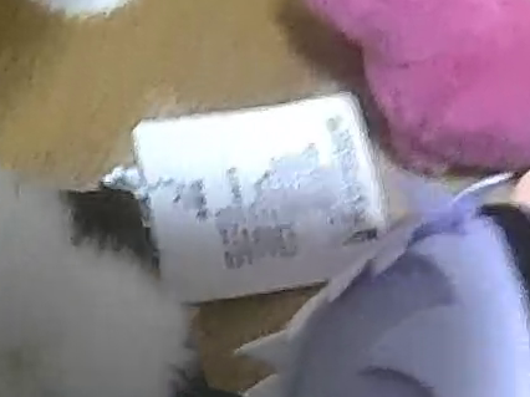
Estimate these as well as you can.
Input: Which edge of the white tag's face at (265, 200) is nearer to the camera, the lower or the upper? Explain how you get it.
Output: Normal (right, down, forward): x=0.22, y=-0.36, z=-0.91
Result: The lower edge.
